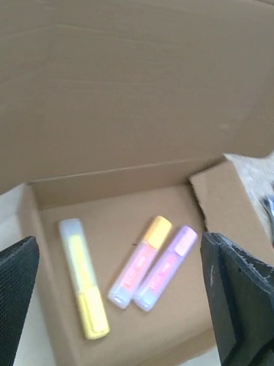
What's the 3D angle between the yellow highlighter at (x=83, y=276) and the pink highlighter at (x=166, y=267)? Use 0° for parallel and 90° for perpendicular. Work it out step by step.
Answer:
Ends: upper (x=68, y=219); lower (x=98, y=338)
Axis, lower to upper (right, down, forward): (-0.31, -0.86, 0.41)
Other ends: upper (x=191, y=228); lower (x=140, y=307)
Other axis, lower to upper: (0.53, -0.58, 0.63)
Result: 54°
